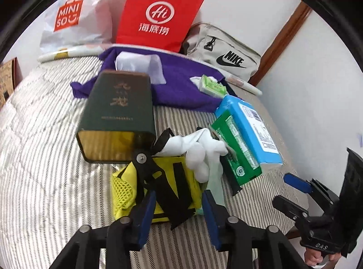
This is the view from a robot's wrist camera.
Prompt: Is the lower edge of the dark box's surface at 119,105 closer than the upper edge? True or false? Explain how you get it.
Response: Normal (right, down, forward): x=0.37, y=-0.61, z=-0.70
Result: True.

